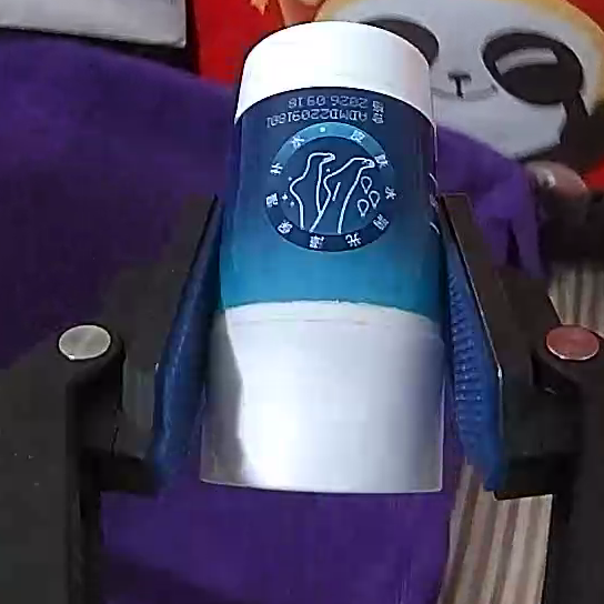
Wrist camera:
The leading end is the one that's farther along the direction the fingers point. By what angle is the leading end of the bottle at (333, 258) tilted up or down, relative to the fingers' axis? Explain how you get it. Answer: Ends: upper (351, 22); lower (312, 491)
Axis, lower to upper (right, down, forward): [0.09, -0.98, 0.17]
Fingers: [0.03, -0.60, 0.80]
Result: 43 deg up
